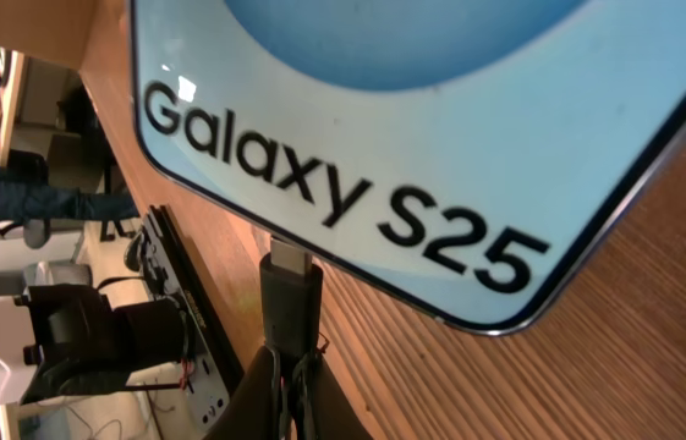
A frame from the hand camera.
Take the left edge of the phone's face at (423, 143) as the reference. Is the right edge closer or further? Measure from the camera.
Closer
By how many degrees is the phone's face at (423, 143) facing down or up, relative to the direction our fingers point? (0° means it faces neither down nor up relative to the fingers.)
Down by 3 deg
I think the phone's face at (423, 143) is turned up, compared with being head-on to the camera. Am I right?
No
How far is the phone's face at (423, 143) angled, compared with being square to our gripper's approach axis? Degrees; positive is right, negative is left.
-30
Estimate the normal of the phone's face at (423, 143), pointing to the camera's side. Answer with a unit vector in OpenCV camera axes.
(-0.40, 0.40, -0.83)
